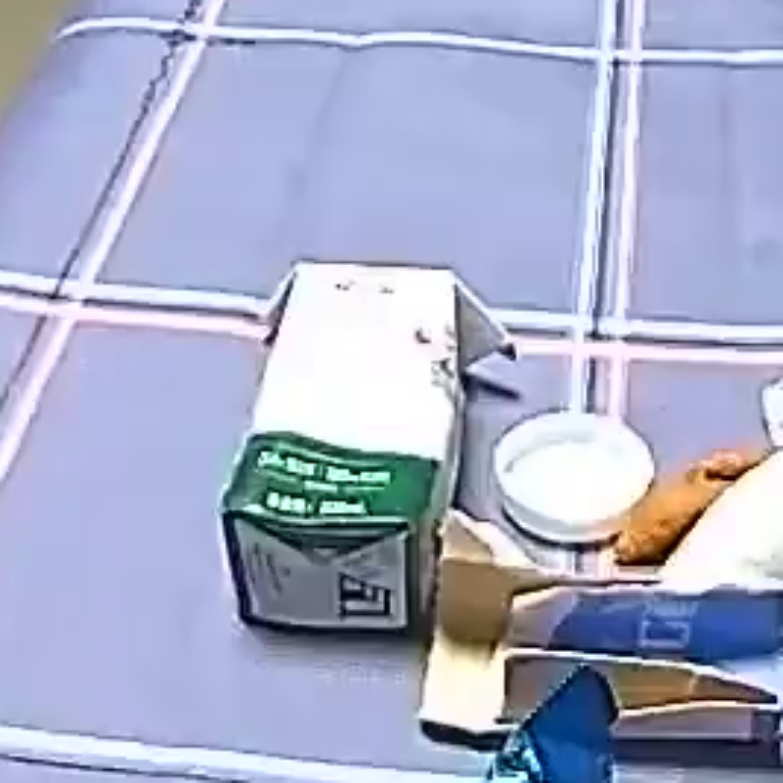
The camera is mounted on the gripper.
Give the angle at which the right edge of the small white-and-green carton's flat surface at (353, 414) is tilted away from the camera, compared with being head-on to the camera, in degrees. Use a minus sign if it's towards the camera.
4
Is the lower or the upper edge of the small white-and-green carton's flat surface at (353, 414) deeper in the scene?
upper
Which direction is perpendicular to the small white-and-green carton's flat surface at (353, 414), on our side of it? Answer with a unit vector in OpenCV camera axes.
x=0.06, y=-0.73, z=-0.68
